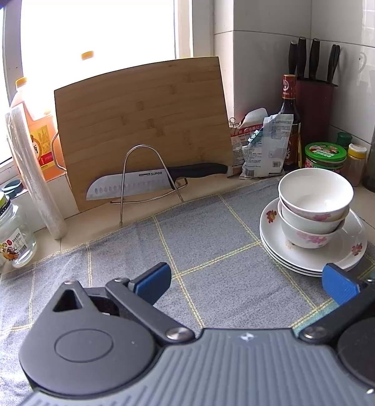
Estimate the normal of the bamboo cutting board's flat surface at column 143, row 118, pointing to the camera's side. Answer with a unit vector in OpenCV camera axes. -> (0.26, 0.23, -0.94)
